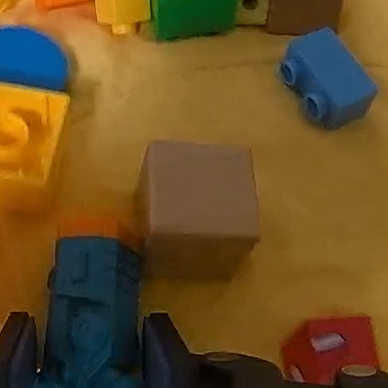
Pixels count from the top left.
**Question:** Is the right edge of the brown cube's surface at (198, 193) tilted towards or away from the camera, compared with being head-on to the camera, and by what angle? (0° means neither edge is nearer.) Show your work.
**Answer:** Normal (right, down, forward): x=0.18, y=-0.49, z=-0.85
Result: away from the camera by 13 degrees

